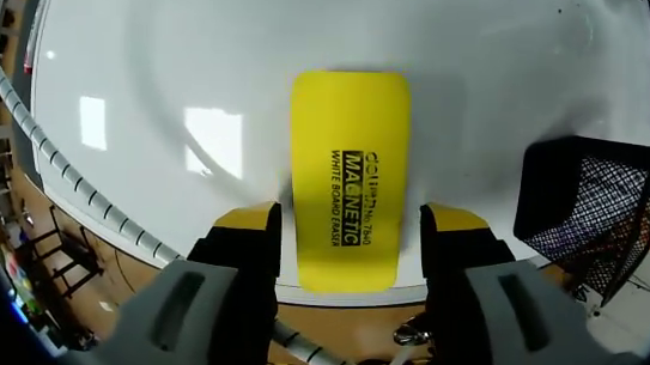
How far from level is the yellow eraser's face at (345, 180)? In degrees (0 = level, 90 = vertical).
1 degree.
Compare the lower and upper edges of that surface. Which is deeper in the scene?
Lower.
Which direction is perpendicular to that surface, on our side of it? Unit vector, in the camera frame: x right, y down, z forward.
[-0.03, 0.30, -0.95]
